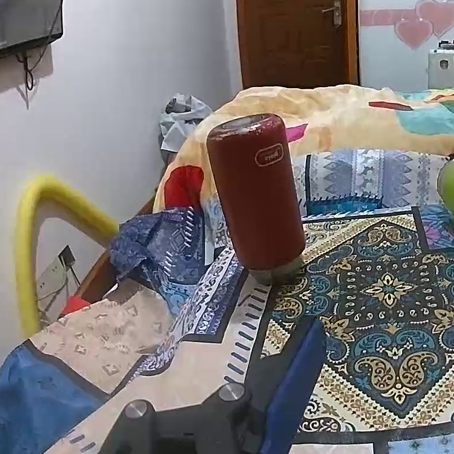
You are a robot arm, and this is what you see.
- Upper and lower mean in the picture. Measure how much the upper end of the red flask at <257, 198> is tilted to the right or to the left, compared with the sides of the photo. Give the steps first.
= Ends: upper <241, 117>; lower <280, 279>
Result: To the left by 14°
